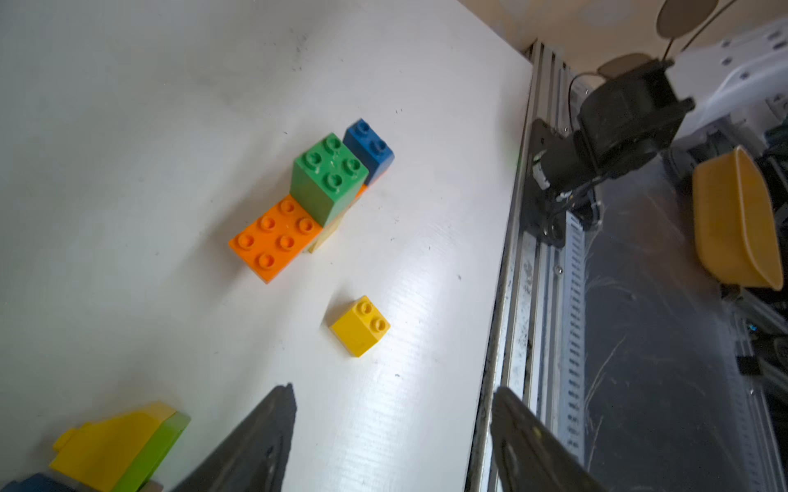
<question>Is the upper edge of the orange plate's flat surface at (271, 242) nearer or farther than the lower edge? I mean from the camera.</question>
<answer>Farther</answer>
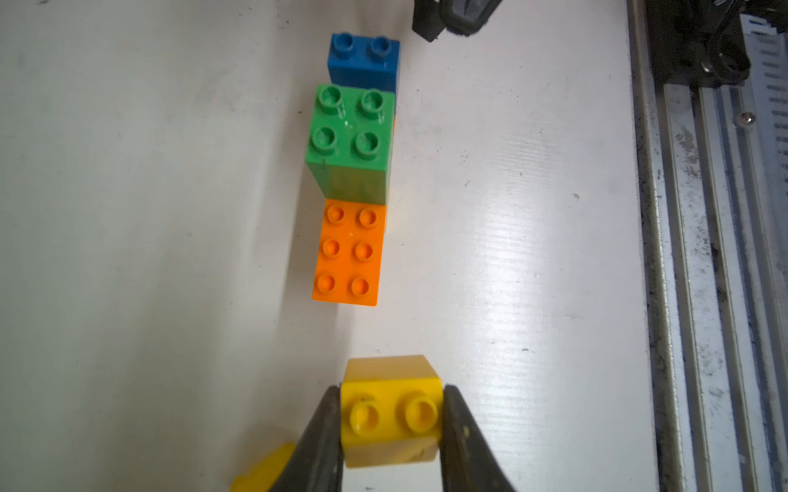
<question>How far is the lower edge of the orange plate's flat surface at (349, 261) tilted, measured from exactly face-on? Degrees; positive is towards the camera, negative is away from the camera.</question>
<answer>4</answer>
